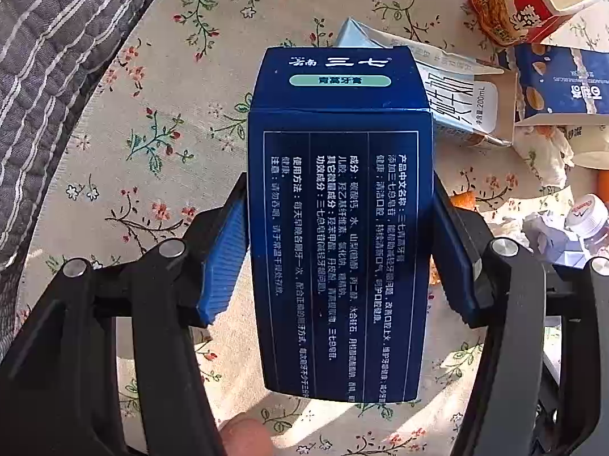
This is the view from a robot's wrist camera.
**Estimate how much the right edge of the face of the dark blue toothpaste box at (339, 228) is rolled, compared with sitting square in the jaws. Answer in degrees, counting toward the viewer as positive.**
0

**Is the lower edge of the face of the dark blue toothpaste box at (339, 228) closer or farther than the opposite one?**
Farther.

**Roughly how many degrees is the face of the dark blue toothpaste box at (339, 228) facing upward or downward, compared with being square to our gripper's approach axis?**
22 degrees upward.

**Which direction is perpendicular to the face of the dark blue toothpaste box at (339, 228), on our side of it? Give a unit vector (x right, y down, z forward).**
[-0.09, 0.26, -0.96]

